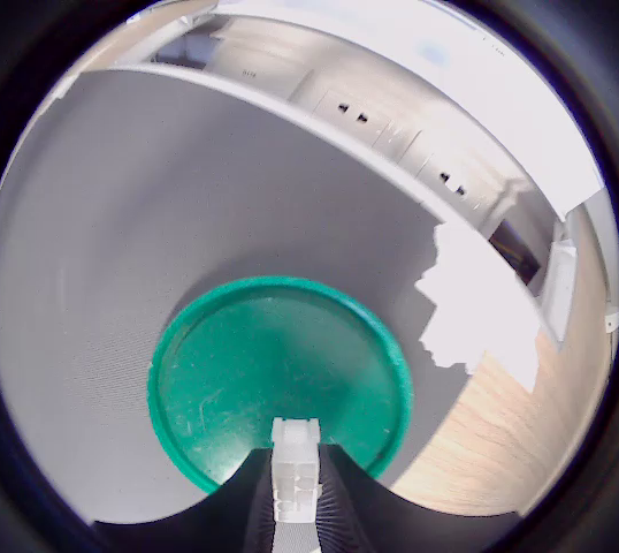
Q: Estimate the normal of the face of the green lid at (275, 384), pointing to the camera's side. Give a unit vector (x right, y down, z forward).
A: x=0.12, y=-0.13, z=-0.99
